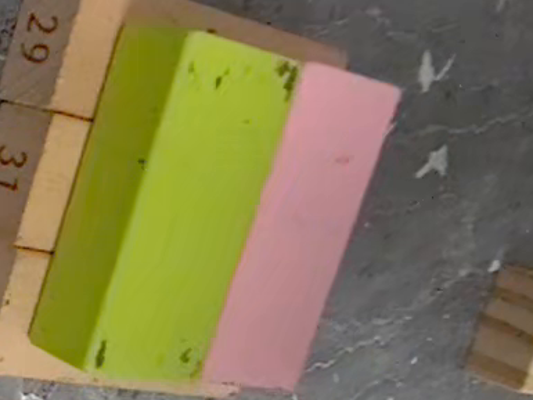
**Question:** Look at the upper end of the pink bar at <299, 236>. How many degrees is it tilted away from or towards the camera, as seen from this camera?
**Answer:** Towards by 4 deg

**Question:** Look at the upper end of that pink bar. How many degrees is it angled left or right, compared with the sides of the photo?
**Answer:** Right by 18 deg

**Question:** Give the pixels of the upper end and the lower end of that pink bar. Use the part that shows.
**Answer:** <354, 70> and <247, 394>

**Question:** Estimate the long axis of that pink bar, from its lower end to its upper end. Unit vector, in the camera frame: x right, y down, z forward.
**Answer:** x=0.27, y=-0.96, z=-0.04

